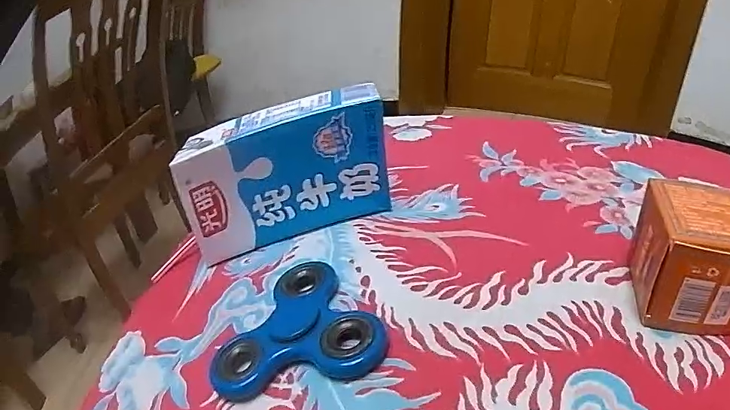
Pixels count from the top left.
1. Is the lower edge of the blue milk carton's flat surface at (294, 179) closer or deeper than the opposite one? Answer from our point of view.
deeper
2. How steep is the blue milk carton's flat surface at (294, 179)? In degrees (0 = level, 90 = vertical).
89 degrees
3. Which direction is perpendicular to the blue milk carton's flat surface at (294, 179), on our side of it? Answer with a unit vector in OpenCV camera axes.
(0.11, 0.46, -0.88)
